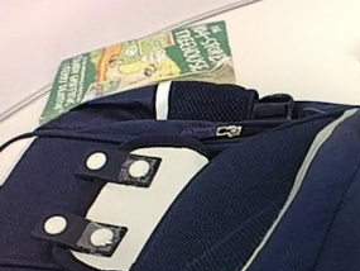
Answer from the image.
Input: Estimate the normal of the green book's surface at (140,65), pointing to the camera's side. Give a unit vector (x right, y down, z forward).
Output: (-0.23, -0.76, -0.61)
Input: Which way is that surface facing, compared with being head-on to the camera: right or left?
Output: Left.
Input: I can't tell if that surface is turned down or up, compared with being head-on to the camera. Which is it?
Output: Up.
